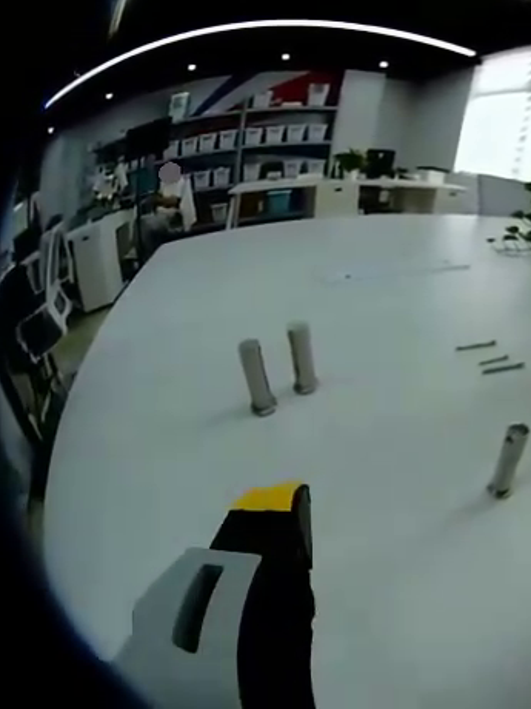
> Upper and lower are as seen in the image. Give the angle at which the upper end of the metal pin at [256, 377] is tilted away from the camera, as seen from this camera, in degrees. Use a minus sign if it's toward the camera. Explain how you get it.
Ends: upper [247, 339]; lower [267, 415]
Axis, lower to upper (right, down, forward): [-0.19, -0.84, -0.50]
Result: -34
